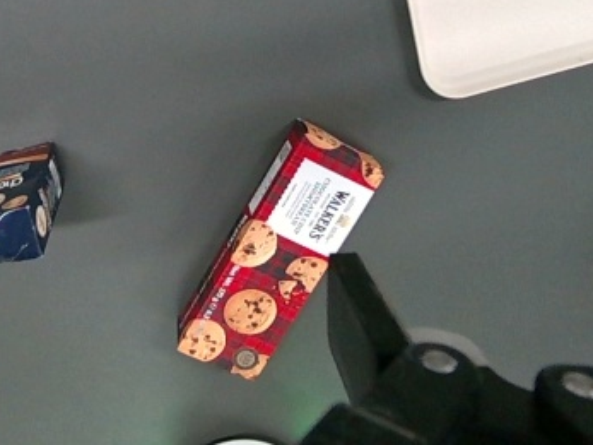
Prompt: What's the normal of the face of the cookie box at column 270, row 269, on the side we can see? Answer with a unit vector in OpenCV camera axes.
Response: (0.17, 0.46, -0.87)

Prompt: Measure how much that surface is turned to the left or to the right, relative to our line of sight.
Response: 9° right

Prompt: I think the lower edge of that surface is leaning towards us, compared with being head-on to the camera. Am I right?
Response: No

